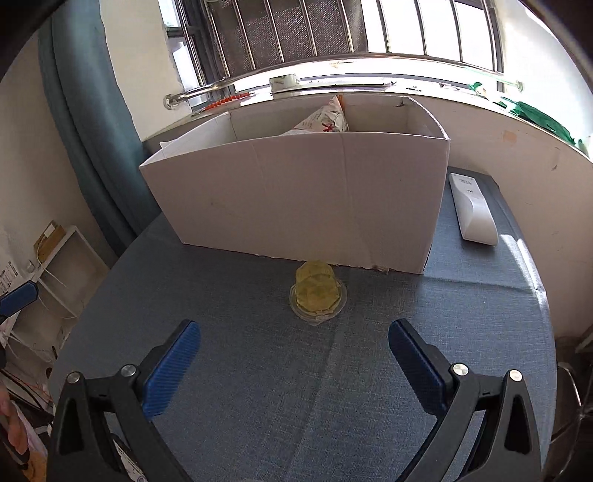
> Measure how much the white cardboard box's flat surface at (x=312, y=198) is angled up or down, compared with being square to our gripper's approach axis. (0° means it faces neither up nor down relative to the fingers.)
Down by 35 degrees
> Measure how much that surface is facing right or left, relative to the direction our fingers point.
Left by 23 degrees
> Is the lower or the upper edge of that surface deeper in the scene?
The lower edge
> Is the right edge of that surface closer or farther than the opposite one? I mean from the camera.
Closer
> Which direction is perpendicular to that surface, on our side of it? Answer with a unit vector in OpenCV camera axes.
x=-0.31, y=0.68, z=-0.66
